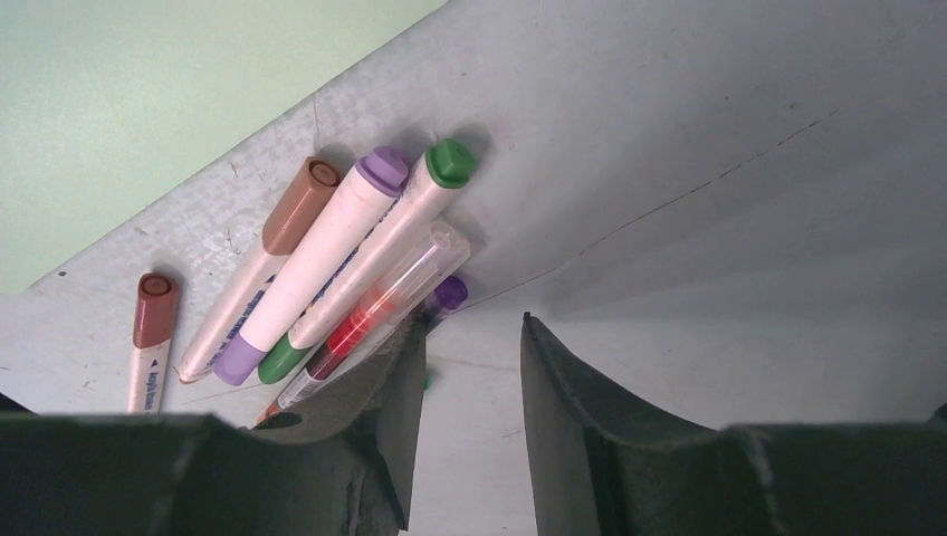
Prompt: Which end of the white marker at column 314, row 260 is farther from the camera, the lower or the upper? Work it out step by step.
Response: Ends: upper column 397, row 150; lower column 225, row 381
Axis, lower to upper (right, down, forward): [0.61, -0.56, -0.56]
Result: The lower end.

